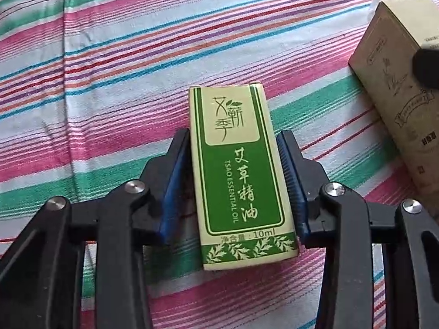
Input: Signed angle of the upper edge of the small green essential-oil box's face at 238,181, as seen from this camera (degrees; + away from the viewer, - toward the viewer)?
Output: 14
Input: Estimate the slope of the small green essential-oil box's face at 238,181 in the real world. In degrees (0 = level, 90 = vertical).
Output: 3°.
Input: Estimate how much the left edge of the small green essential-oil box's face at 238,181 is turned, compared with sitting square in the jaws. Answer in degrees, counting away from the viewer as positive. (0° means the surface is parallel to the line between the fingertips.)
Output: -1
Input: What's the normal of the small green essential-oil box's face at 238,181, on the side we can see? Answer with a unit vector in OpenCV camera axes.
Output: x=-0.02, y=-0.30, z=-0.95
